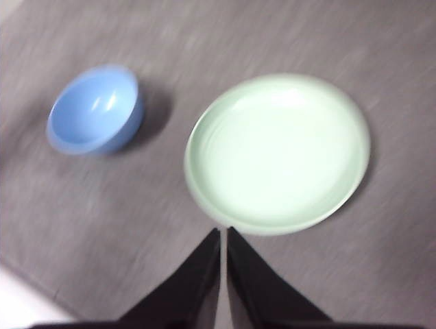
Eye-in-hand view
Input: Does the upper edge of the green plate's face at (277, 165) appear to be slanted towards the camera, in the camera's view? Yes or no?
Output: No
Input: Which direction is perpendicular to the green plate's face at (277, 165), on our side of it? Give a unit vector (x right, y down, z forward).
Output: [-0.29, -0.43, -0.85]
